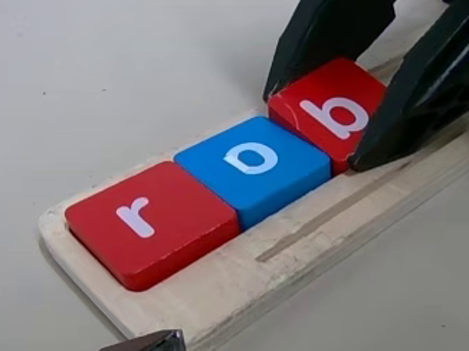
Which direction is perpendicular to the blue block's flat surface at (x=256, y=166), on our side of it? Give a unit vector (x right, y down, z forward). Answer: (-0.08, -0.79, -0.61)
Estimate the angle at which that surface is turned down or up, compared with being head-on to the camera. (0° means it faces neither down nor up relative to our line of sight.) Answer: 53 deg up.
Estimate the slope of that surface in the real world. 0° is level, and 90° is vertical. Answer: 3 deg.
